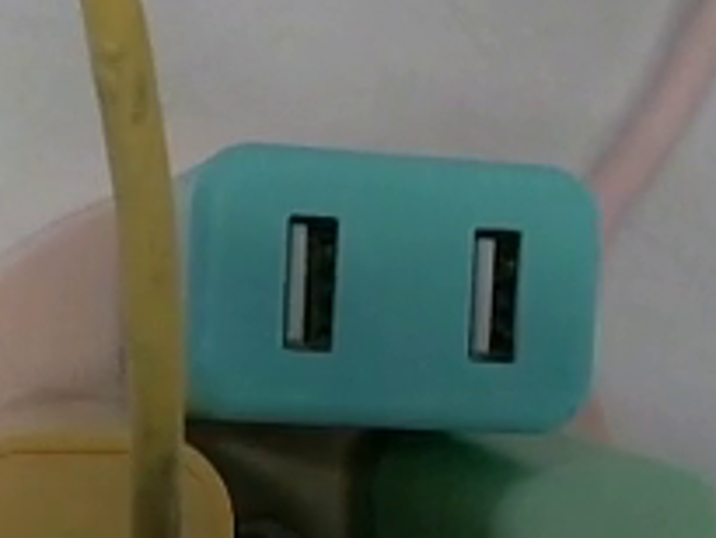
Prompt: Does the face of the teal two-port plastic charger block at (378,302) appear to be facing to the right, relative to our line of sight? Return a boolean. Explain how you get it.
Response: Normal (right, down, forward): (0.27, 0.00, -0.96)
Result: true

